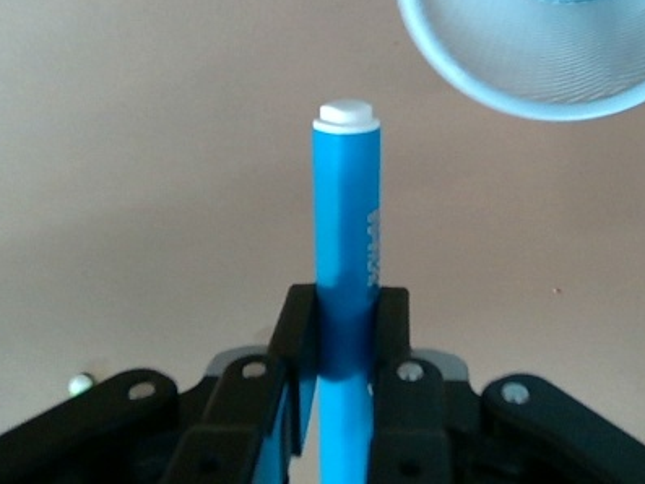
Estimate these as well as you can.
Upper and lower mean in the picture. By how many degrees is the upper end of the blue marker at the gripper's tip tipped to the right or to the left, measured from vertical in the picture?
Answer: To the right by 1°.
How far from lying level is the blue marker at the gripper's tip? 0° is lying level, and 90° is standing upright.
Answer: 22°.
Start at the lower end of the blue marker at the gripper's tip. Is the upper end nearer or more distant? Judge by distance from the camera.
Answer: Nearer.
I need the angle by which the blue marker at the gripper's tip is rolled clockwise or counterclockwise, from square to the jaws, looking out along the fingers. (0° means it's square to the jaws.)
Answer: Clockwise by 3°.
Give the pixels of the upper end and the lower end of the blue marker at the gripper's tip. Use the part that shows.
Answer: 350,99 and 341,483
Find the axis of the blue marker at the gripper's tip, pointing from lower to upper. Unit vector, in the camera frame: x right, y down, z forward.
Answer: [0.01, -0.95, -0.33]
